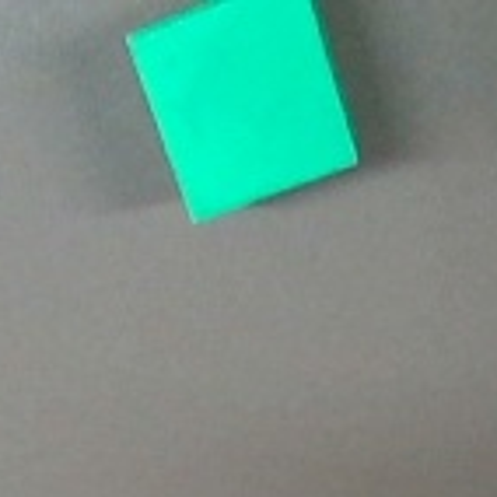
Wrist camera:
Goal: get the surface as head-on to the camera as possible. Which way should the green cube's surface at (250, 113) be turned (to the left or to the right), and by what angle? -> turn it right by 4°
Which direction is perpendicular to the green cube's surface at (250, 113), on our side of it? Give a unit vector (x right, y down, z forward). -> x=-0.08, y=0.16, z=-0.98
